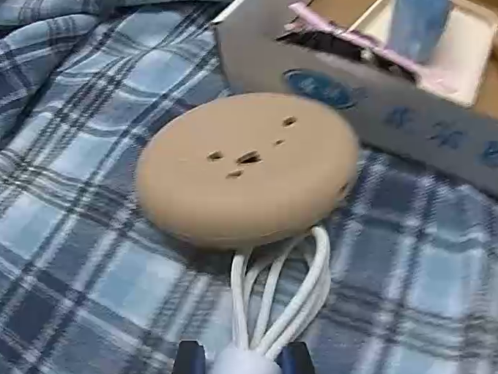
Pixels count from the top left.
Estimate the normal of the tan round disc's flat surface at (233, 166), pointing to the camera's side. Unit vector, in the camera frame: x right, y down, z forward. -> (-0.13, -0.76, -0.63)
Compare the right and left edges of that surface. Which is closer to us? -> Right.
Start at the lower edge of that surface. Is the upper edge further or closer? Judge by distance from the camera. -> Further.
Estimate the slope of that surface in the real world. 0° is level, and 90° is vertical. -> 10°.
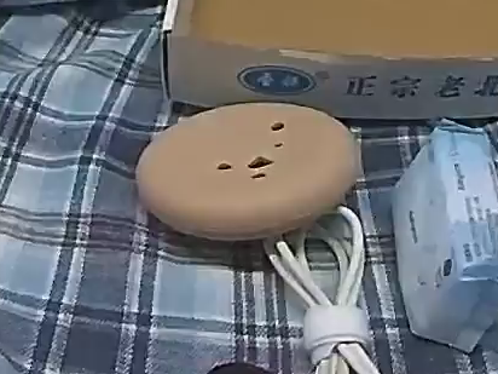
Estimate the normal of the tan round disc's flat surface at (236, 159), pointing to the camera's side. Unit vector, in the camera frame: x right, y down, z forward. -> (-0.11, -0.77, -0.63)
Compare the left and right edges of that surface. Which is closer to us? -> Right.
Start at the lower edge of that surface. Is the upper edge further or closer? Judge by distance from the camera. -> Further.
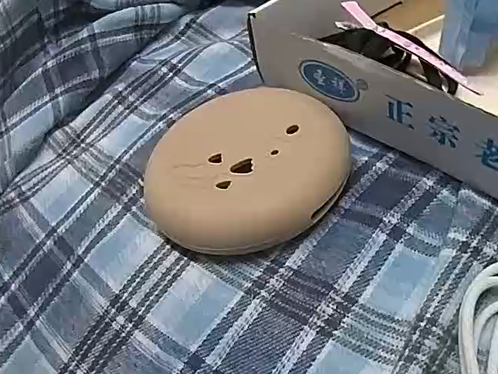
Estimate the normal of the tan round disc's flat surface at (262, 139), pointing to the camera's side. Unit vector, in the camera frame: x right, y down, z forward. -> (-0.17, -0.70, -0.70)
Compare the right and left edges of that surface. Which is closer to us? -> Right.
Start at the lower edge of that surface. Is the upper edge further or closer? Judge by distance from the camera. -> Further.
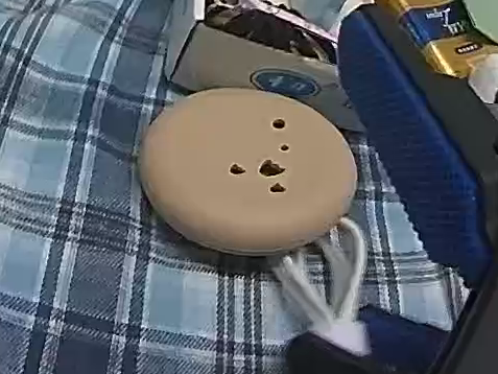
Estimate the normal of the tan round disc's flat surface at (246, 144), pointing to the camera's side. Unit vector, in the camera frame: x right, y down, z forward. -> (0.25, -0.63, -0.74)
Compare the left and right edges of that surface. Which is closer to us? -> Left.
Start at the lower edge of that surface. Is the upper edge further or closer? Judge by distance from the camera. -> Further.
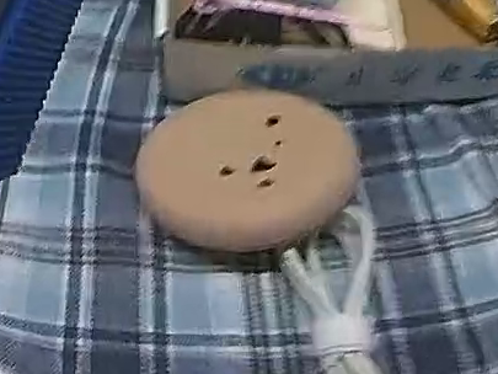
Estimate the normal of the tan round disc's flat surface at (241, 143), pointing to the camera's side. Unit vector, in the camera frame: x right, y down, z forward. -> (-0.10, -0.66, -0.75)
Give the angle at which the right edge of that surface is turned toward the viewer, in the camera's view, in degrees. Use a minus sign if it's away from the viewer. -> 8
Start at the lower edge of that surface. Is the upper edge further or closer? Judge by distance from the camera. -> Further.
